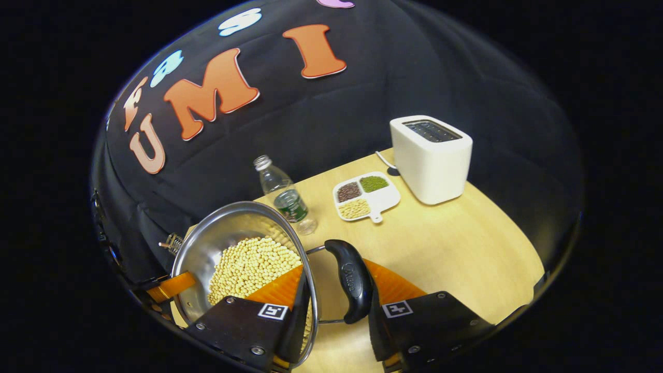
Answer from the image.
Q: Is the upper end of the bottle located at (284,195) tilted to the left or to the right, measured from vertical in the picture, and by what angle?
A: Left by 35°.
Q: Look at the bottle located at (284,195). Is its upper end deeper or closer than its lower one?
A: Closer.
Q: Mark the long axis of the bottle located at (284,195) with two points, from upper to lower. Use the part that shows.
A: (258,157) and (311,232)
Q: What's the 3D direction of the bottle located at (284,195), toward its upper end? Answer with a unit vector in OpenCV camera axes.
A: [-0.37, -0.81, -0.46]
